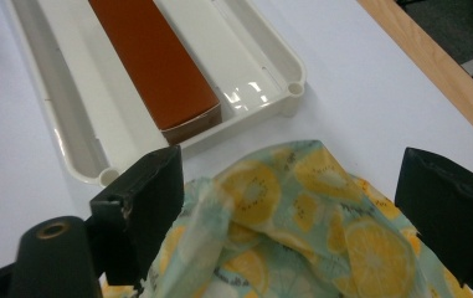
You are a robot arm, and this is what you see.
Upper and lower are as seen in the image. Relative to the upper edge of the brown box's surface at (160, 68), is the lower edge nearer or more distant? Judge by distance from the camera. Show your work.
Normal (right, down, forward): [0.00, -0.39, -0.92]
Result: nearer
